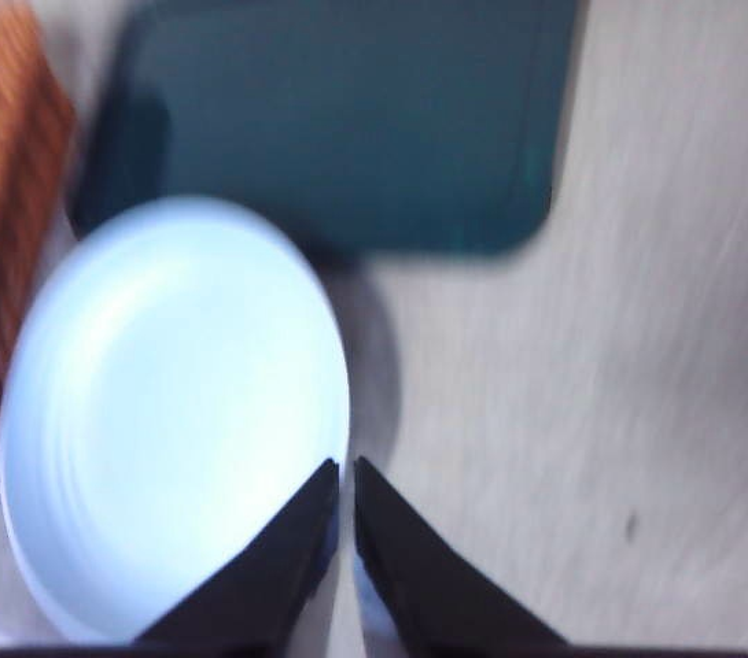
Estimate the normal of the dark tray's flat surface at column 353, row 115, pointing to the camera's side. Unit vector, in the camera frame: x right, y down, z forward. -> [-0.42, -0.21, -0.88]
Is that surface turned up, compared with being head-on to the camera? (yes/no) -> yes
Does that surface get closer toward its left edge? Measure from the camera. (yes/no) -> no
